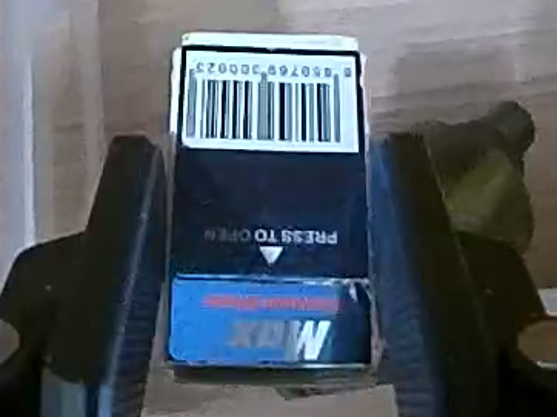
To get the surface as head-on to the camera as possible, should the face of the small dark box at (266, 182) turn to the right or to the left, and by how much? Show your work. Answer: Normal (right, down, forward): x=0.05, y=-0.32, z=-0.95
Result: Turn it 3° to the left.
